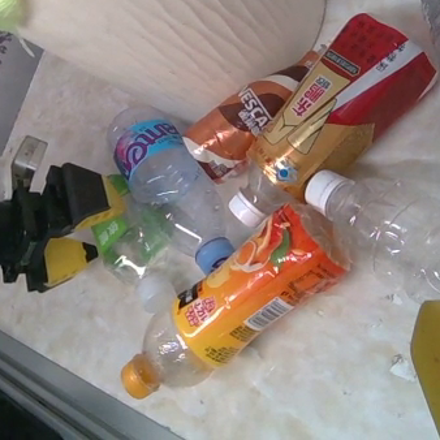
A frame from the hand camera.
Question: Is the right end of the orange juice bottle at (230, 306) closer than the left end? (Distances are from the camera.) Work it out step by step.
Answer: Ends: right (330, 226); left (126, 389)
Axis, left to right (right, down, forward): (0.69, -0.62, -0.37)
Result: yes

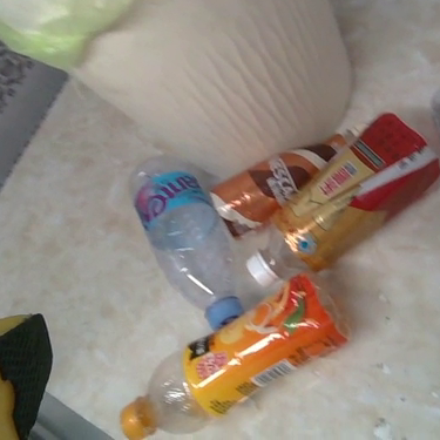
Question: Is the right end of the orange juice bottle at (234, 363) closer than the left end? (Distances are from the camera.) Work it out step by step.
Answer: Ends: right (334, 303); left (123, 430)
Axis, left to right (right, down, forward): (0.79, -0.53, -0.31)
Result: yes

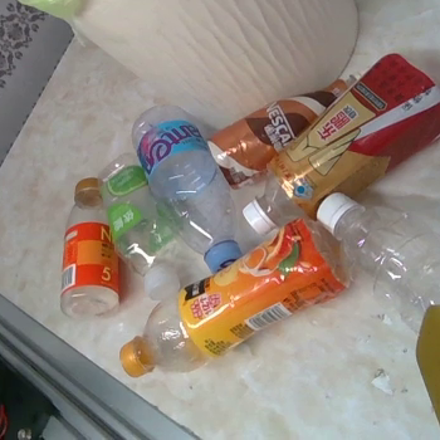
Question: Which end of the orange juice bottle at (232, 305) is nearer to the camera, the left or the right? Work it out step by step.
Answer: Ends: left (124, 369); right (336, 242)
Axis, right to left (right, down, forward): (-0.78, 0.53, 0.34)
Result: right

